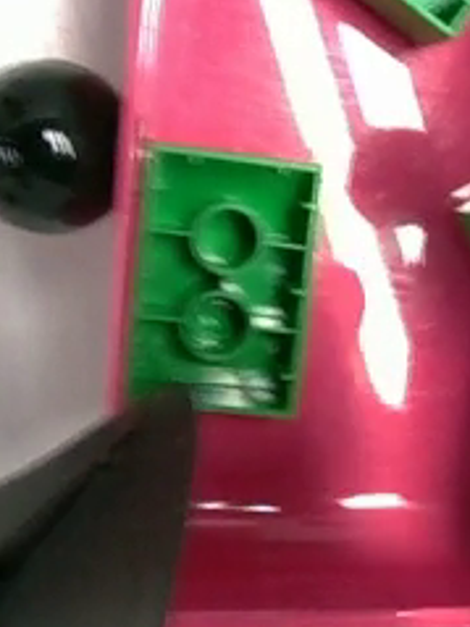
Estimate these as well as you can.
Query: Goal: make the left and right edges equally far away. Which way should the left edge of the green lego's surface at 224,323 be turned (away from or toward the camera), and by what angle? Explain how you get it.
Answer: Normal (right, down, forward): (0.06, 0.14, -0.99)
Result: turn it away from the camera by 3 deg
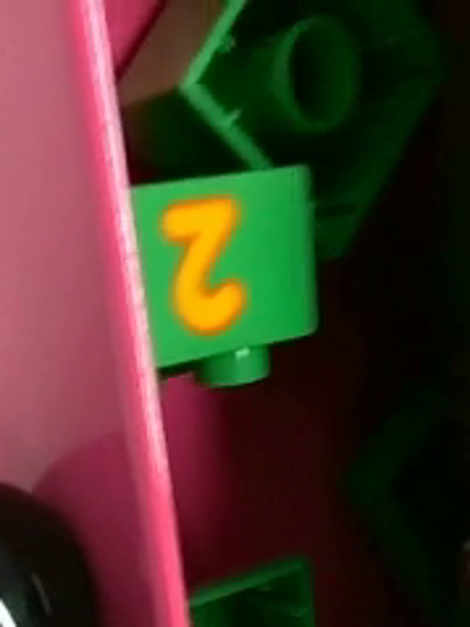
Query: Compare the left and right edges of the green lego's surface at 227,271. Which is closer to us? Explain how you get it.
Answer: Normal (right, down, forward): (0.66, 0.03, -0.75)
Result: left
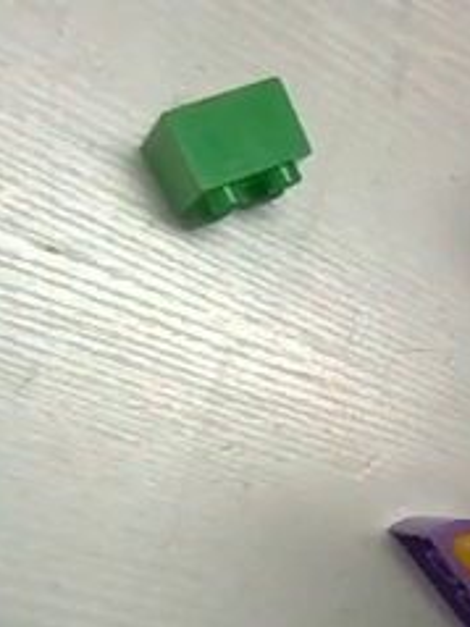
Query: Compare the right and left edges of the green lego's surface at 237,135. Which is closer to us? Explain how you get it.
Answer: Normal (right, down, forward): (0.21, -0.13, -0.97)
Result: left
